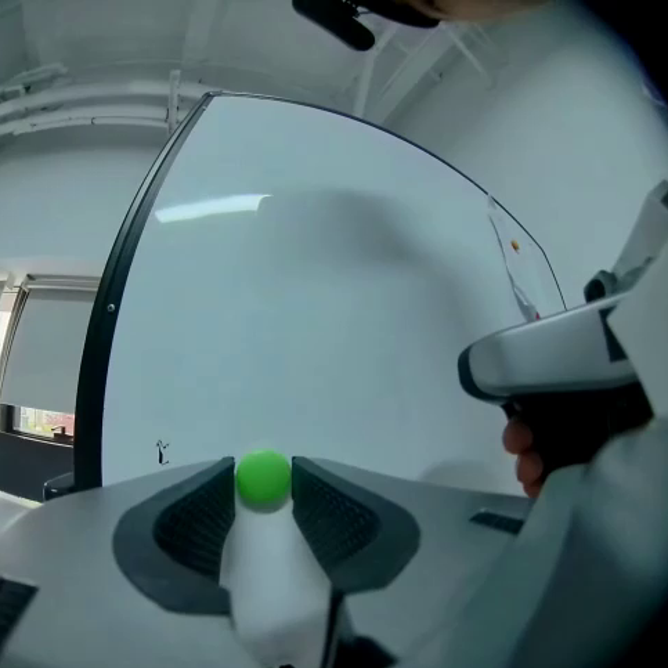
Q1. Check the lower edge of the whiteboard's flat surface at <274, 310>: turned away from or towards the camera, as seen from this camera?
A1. towards the camera

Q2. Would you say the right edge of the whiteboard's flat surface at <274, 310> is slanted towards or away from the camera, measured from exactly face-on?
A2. away from the camera

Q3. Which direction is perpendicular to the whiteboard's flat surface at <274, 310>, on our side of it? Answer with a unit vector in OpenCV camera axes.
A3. x=0.44, y=-0.30, z=-0.85

